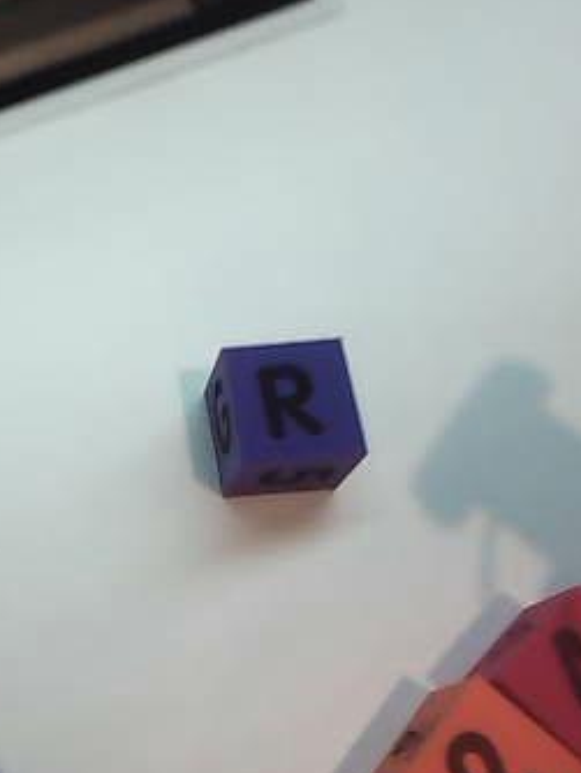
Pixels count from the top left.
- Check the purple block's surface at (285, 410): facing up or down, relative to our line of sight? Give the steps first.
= Normal (right, down, forward): x=0.20, y=-0.33, z=-0.92
Result: Up.
